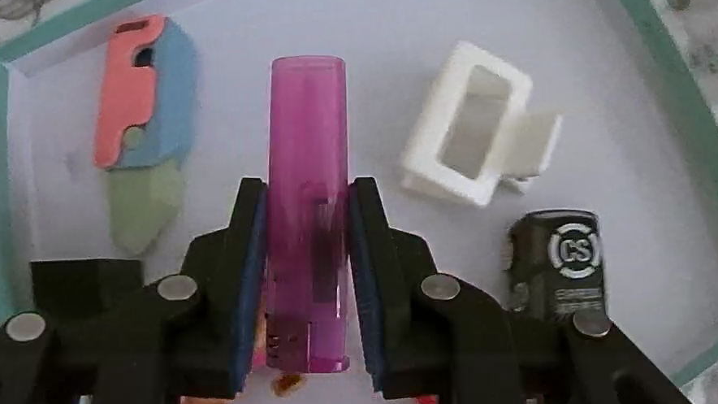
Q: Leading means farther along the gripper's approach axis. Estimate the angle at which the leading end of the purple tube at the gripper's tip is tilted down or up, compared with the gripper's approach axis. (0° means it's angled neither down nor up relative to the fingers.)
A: 59° up
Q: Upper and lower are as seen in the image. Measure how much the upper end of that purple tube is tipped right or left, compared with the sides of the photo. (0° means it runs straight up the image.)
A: 1° right
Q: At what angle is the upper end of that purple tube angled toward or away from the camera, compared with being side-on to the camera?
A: 1° toward
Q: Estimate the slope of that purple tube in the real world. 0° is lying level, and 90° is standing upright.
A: 9°
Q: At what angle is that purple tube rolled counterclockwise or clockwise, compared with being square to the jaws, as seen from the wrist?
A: 1° clockwise
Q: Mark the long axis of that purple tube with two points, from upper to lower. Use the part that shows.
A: [308, 56] and [304, 372]
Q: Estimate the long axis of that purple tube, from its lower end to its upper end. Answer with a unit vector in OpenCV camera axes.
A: [-0.01, -1.00, 0.00]
